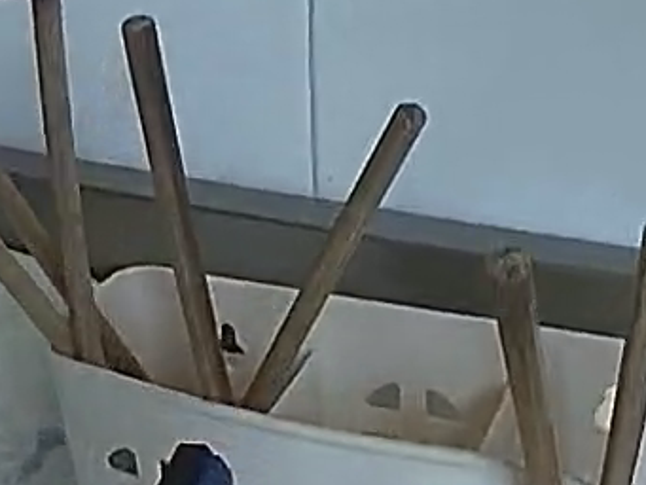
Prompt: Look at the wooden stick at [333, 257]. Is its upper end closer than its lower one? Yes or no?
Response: Yes

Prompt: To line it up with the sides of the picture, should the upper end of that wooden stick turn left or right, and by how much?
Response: Turn it left by 28°

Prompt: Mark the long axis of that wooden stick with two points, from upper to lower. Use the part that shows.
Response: [415, 103] and [253, 410]

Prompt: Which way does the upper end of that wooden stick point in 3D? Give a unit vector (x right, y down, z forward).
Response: (0.38, -0.74, -0.56)

